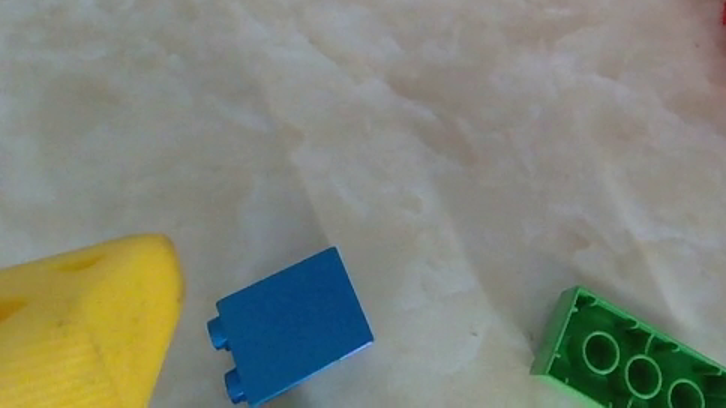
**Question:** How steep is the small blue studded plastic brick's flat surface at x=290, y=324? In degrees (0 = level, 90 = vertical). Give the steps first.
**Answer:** Normal (right, down, forward): (0.00, -0.26, -0.97)
Up: (0.01, -0.24, -0.97)
Result: 1 degree.

